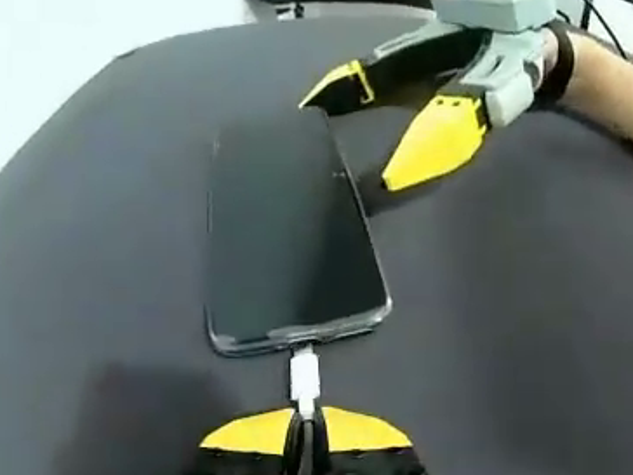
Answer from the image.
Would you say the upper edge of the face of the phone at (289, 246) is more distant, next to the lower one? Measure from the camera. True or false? true
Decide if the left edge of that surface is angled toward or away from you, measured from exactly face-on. away
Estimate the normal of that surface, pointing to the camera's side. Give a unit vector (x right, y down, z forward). (-0.14, -0.63, -0.76)
